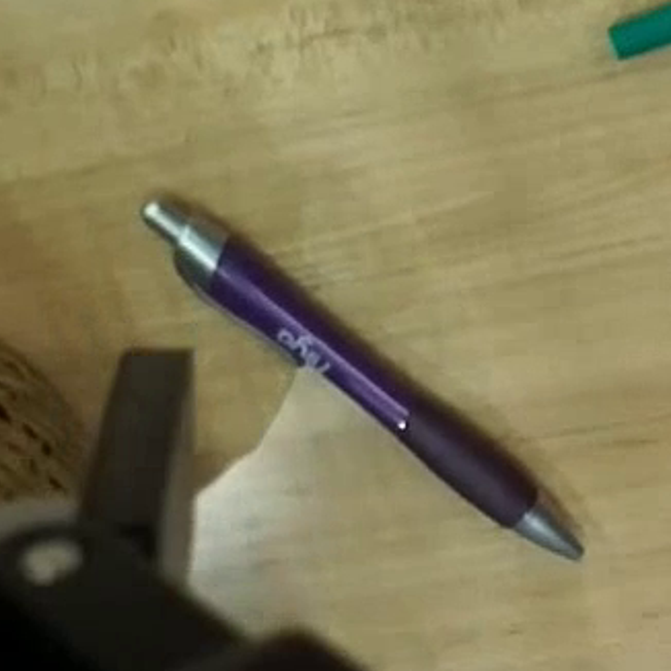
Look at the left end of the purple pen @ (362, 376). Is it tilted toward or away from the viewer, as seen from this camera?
Toward the viewer
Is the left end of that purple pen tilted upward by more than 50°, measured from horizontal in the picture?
No
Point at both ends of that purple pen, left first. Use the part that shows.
(145, 203) and (585, 553)
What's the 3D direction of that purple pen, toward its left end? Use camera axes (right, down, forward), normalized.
[-0.77, -0.61, -0.18]
